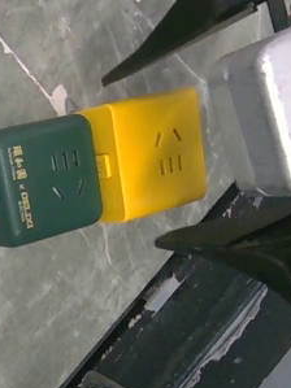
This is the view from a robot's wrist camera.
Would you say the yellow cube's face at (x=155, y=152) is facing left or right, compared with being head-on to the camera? right
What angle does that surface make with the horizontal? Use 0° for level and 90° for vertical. 8°
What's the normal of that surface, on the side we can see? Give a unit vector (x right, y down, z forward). (0.69, -0.03, -0.72)
